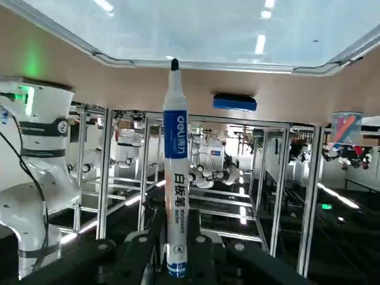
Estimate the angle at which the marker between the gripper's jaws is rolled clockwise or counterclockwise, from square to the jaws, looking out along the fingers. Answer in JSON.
{"direction": "none", "degrees": 0}
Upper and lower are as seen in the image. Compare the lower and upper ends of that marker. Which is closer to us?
Upper.
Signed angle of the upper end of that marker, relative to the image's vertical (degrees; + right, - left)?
-1
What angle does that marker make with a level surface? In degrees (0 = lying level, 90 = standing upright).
84°.
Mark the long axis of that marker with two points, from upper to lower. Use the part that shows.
(174, 59) and (178, 277)
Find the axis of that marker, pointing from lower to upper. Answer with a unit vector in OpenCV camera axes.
[-0.01, -0.99, -0.11]
